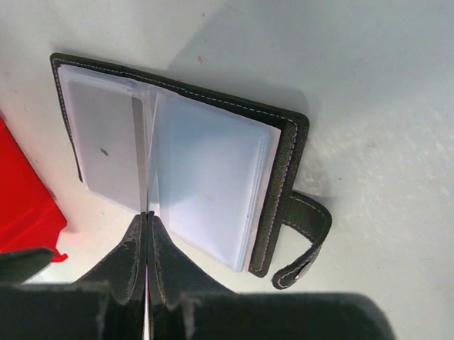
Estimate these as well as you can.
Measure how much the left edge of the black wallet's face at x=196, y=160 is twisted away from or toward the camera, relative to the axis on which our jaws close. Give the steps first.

Normal (right, down, forward): (-0.44, 0.49, -0.75)
Line between the fingertips: (0.97, 0.01, 0.23)
Result: Away by 37°.

